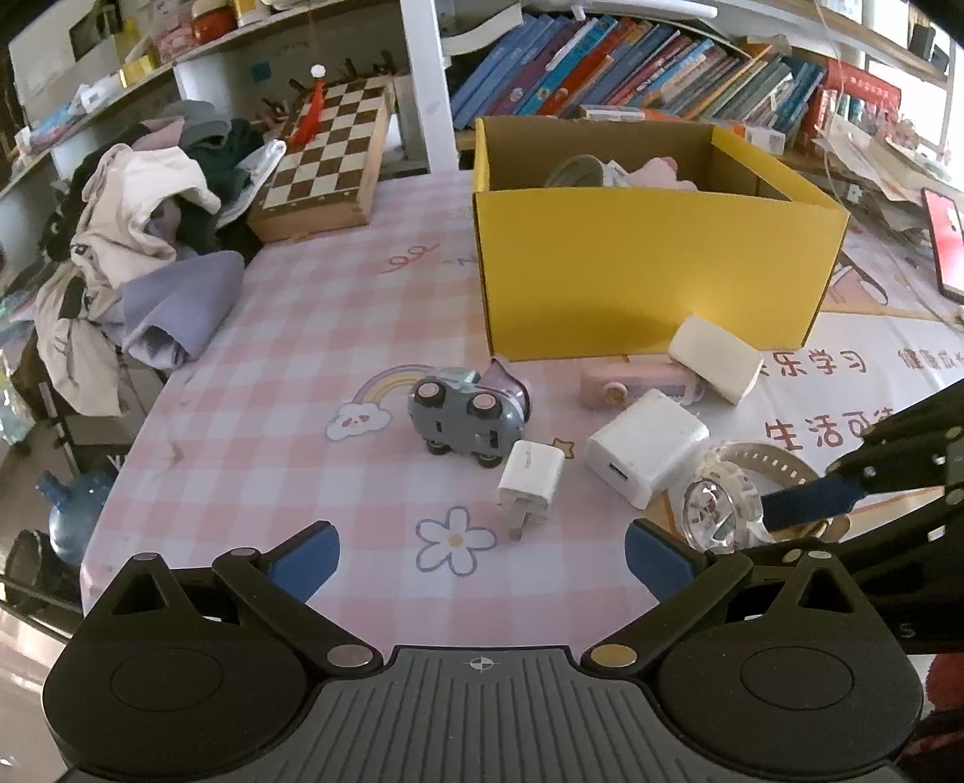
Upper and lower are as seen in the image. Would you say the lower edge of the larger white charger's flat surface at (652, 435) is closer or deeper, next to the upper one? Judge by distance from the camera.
Closer
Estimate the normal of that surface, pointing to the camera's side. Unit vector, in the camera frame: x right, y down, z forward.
(-0.10, -0.67, -0.74)
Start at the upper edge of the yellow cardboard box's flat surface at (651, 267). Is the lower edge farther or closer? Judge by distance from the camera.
Farther
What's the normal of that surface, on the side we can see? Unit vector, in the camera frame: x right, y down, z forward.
(0.01, 0.73, -0.69)
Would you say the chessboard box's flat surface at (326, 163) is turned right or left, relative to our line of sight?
Left
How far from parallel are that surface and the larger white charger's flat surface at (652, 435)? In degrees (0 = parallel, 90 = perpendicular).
23°
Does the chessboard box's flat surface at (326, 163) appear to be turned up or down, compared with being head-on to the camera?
Up
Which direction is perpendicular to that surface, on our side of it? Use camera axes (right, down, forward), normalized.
(-0.10, -0.32, -0.94)
